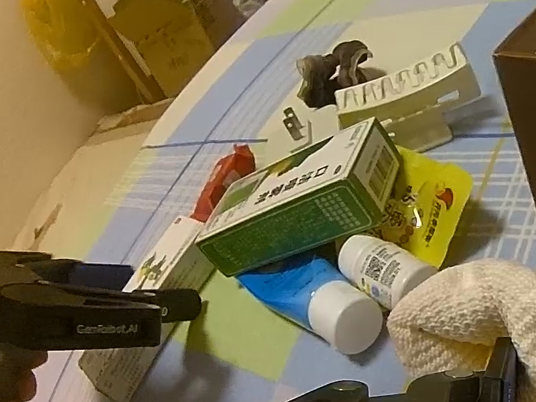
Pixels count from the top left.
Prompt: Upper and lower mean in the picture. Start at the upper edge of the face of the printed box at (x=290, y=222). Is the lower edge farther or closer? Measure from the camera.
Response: farther

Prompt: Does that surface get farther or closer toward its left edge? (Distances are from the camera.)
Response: farther

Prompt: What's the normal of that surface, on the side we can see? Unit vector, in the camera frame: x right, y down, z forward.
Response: [-0.44, 0.56, -0.70]

